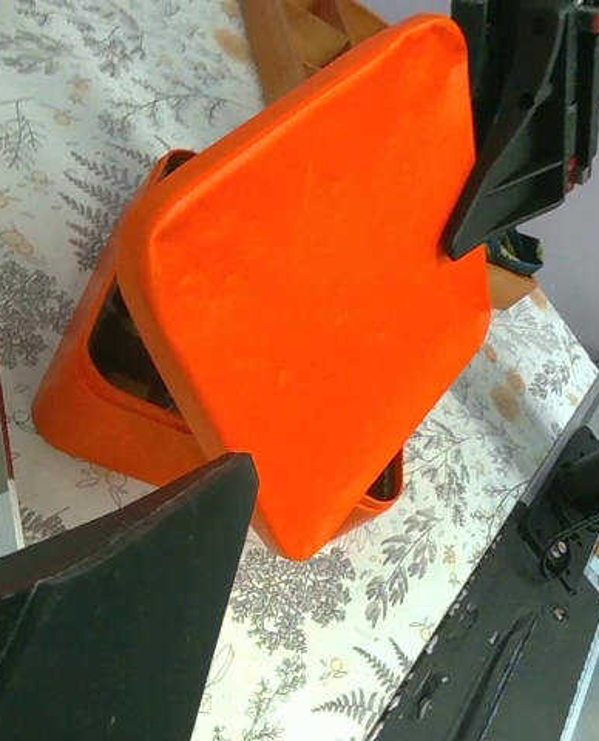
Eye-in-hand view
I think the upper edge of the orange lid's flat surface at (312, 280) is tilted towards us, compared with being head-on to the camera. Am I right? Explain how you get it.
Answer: Normal (right, down, forward): (0.74, 0.29, -0.61)
Result: Yes.
